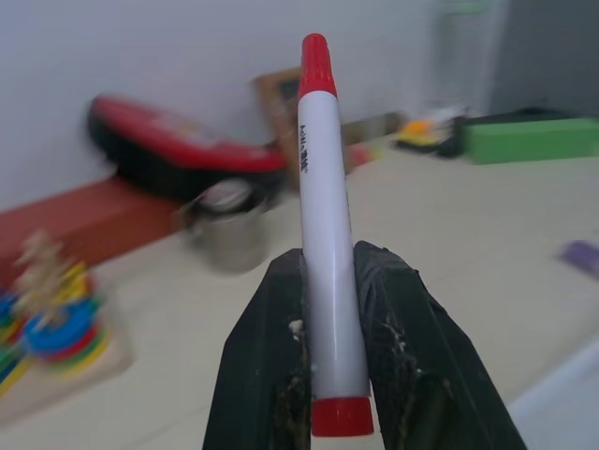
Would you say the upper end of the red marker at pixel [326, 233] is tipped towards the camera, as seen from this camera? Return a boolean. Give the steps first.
Ends: upper [310, 34]; lower [343, 436]
Axis, lower to upper (right, down, forward): x=-0.03, y=-0.85, z=0.52
Result: False
